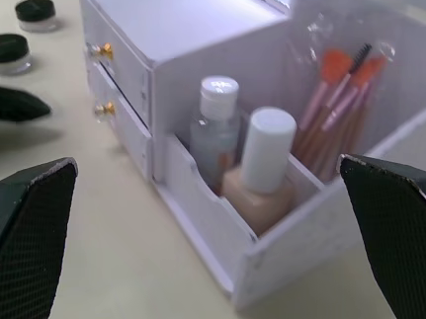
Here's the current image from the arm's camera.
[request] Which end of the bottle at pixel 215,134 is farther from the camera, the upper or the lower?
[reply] The lower end
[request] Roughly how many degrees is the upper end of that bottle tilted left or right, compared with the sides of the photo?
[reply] 5° right
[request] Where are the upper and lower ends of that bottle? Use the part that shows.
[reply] 220,76 and 210,193
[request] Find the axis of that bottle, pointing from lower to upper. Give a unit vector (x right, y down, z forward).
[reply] x=0.07, y=-0.81, z=-0.59
